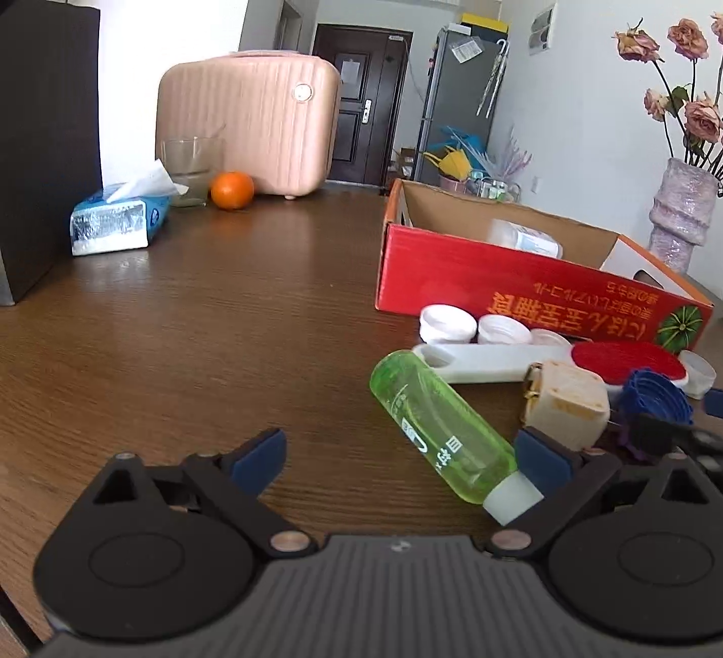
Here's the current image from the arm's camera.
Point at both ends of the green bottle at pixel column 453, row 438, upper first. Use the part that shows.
column 385, row 357 and column 521, row 517
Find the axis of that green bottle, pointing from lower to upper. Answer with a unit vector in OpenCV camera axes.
[-0.43, -0.52, 0.74]
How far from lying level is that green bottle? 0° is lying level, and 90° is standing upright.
0°
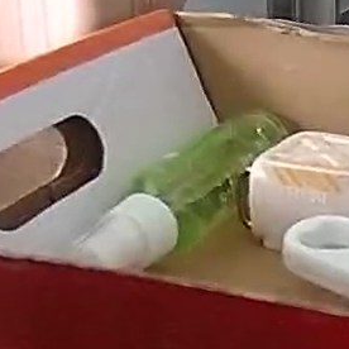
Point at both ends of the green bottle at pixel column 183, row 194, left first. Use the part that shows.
column 89, row 274 and column 278, row 115
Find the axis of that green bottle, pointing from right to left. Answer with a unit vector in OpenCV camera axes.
[-0.51, 0.41, -0.75]
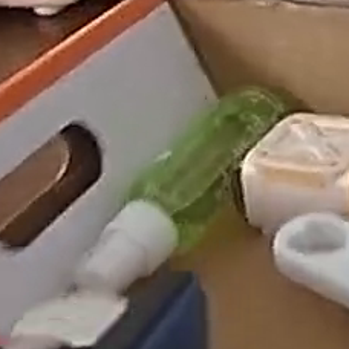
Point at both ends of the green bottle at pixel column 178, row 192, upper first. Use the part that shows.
column 266, row 85 and column 90, row 300
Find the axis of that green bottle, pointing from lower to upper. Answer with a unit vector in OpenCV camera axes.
[0.46, -0.55, 0.70]
